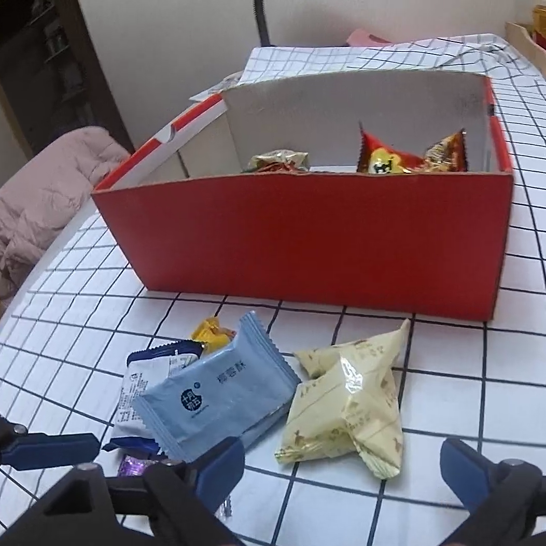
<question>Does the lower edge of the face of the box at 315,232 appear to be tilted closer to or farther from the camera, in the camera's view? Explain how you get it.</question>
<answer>Normal (right, down, forward): (-0.34, 0.74, -0.58)
Result: Farther.</answer>
